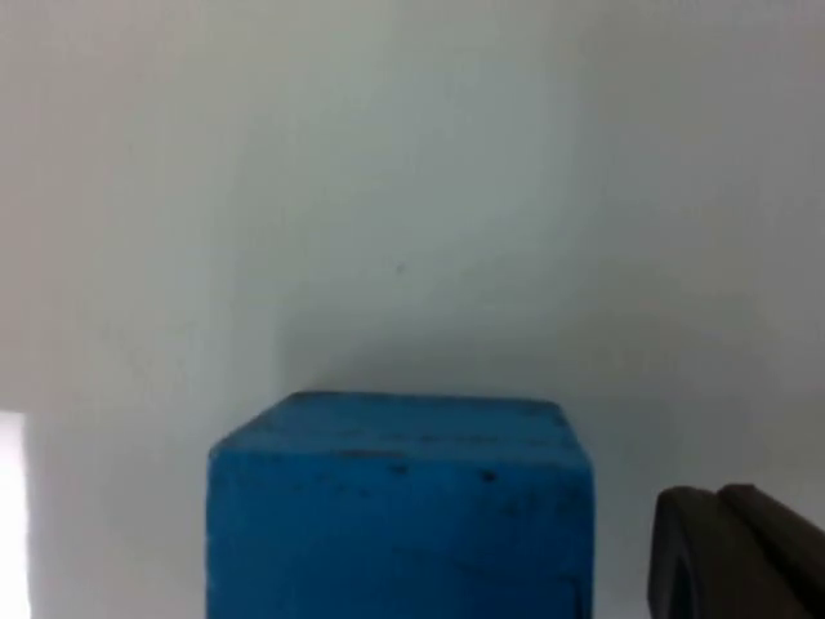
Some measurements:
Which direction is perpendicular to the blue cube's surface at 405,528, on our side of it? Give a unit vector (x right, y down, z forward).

(-0.11, -0.03, -0.99)

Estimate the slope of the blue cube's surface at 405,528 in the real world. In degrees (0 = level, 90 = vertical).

3 degrees.

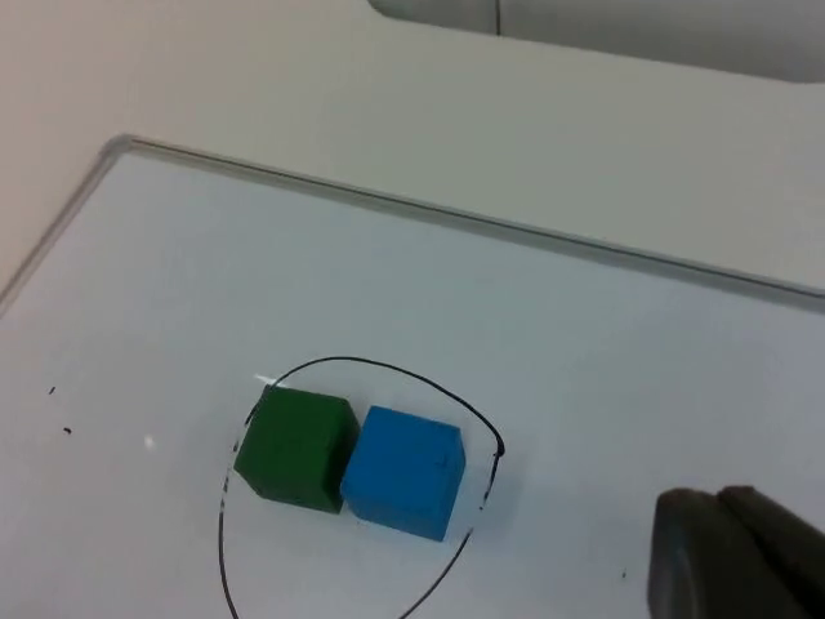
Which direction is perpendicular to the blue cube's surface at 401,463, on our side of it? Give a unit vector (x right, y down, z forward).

(-0.12, -0.52, -0.84)

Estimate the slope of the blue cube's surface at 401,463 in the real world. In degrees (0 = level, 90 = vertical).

2 degrees.

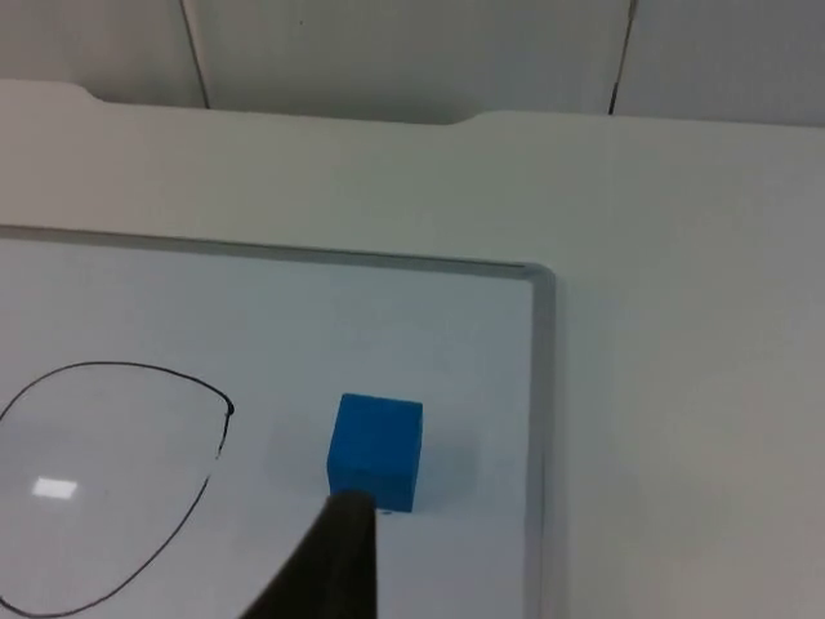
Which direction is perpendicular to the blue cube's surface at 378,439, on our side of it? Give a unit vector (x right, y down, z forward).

(-0.01, -0.64, -0.77)

